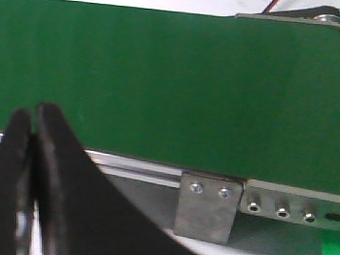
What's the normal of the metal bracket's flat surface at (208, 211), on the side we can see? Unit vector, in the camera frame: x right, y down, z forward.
x=-0.09, y=0.75, z=-0.65

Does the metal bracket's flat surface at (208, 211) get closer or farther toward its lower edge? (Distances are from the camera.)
farther

